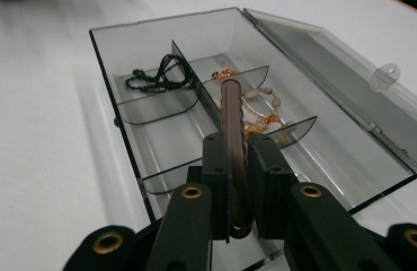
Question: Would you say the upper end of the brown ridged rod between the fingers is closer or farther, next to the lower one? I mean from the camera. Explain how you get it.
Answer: Ends: upper x=228, y=79; lower x=245, y=233
Axis, lower to upper (right, down, forward): (-0.03, -0.81, 0.58)
Result: farther

